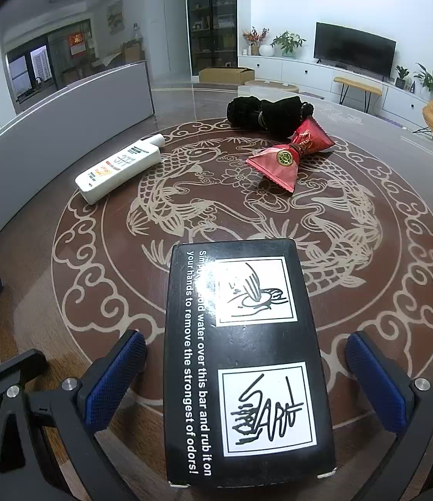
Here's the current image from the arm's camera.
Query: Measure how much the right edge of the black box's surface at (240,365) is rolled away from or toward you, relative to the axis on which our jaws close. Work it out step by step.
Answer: Normal (right, down, forward): [-0.07, -0.58, -0.81]
Line between the fingertips: [0.99, 0.00, -0.11]
Result: 1 deg away from me
